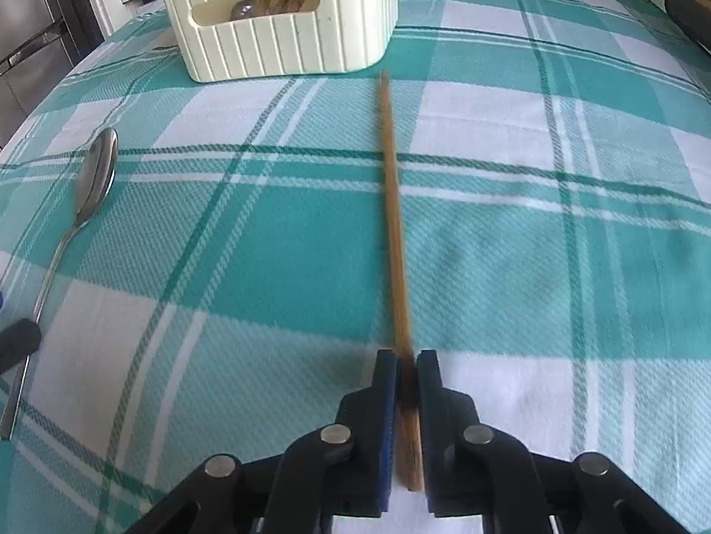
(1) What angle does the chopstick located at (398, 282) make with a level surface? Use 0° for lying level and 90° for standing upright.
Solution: 0 deg.
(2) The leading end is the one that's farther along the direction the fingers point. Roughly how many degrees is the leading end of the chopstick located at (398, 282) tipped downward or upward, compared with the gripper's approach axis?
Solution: 44 deg upward.
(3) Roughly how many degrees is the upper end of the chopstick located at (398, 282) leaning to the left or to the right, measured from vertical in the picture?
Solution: 4 deg to the left.
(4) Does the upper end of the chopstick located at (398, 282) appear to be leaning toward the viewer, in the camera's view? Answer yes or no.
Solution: No.
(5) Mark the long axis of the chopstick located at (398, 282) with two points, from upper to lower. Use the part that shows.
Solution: (383, 71) and (414, 492)
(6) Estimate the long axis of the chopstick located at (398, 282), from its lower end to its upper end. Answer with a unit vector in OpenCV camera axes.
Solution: [0.00, -0.86, 0.52]
